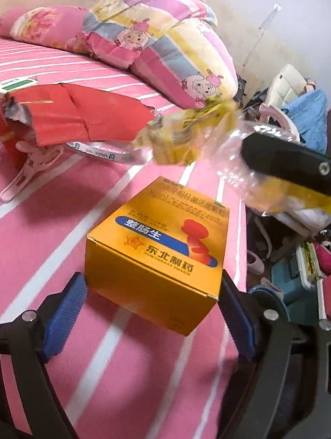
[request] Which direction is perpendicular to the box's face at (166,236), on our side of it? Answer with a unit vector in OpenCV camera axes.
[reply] x=0.28, y=-0.81, z=-0.52
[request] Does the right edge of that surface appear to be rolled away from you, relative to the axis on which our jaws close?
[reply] Yes
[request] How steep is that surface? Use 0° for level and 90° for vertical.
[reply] 20°
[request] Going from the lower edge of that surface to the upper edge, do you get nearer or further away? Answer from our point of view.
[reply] Further away
